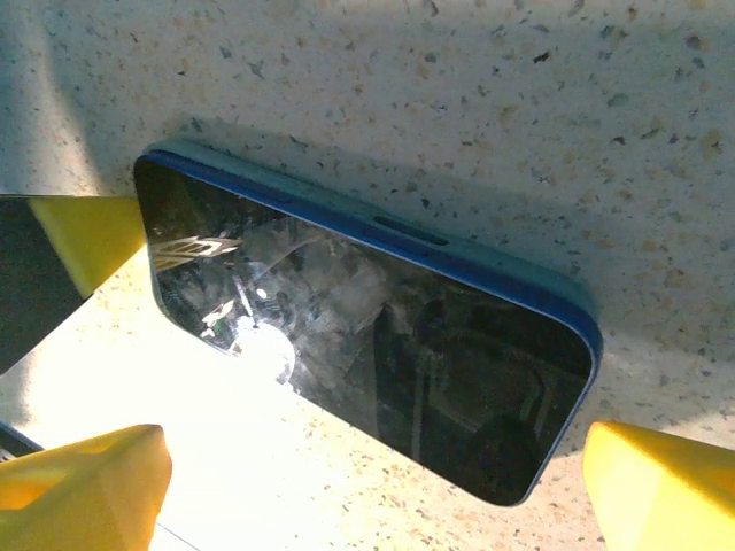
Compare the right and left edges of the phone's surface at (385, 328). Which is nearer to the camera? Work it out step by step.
Normal (right, down, forward): x=-0.49, y=0.39, z=-0.78
Result: the right edge
